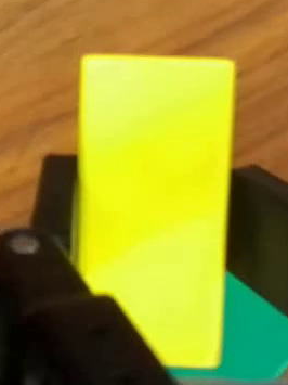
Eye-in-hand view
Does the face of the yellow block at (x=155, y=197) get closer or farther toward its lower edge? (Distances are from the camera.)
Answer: Farther.
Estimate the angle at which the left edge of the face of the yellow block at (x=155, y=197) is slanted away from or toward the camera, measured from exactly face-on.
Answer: Toward the camera by 5 degrees.
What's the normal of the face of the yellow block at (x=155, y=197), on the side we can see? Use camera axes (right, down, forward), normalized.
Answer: (0.07, 0.14, -0.99)
